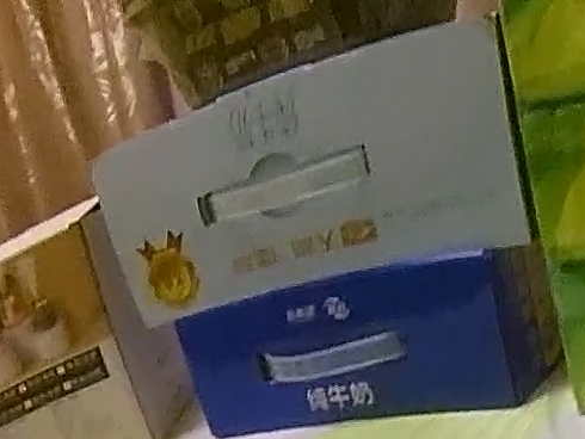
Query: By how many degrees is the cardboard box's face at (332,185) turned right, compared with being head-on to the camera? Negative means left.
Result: -33
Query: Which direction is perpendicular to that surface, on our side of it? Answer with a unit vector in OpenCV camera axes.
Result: [-0.55, 0.27, -0.79]
